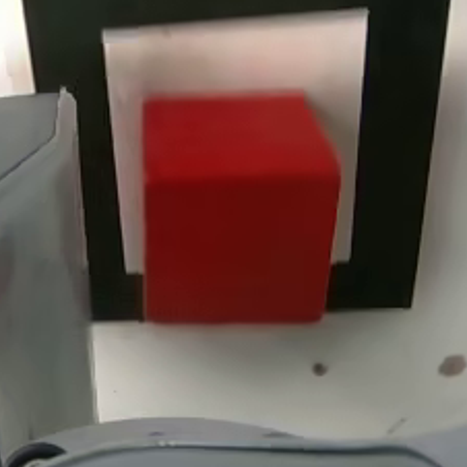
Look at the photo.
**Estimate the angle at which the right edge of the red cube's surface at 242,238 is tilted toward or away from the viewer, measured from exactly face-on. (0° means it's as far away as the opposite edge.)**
away by 8°

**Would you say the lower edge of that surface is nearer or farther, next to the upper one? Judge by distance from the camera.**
farther

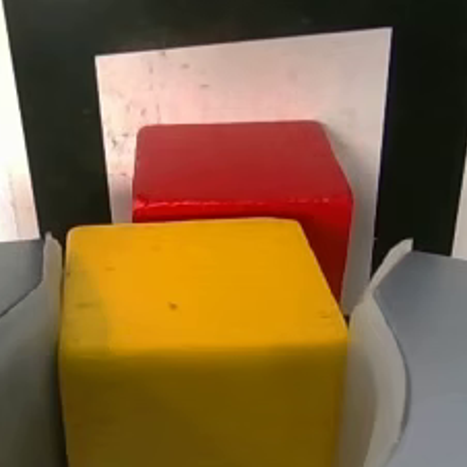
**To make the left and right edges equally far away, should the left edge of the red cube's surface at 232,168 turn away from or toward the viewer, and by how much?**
turn it away from the viewer by 1°

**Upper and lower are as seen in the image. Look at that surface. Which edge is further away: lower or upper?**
upper

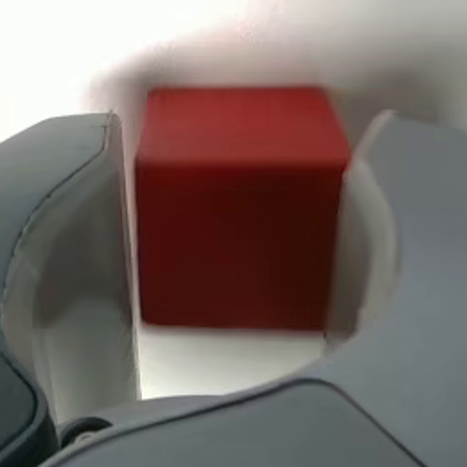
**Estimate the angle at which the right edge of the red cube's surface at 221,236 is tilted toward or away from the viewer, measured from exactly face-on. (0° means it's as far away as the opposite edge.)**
toward by 3°

